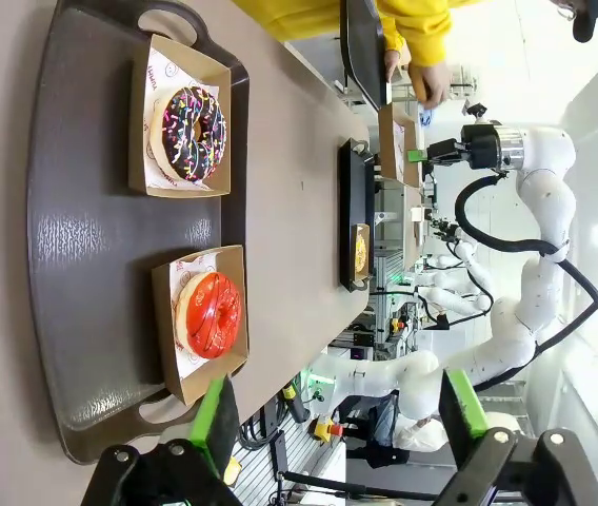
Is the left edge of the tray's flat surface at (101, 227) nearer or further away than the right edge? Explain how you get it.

Normal (right, down, forward): x=0.92, y=0.03, z=-0.40
Result: Nearer.

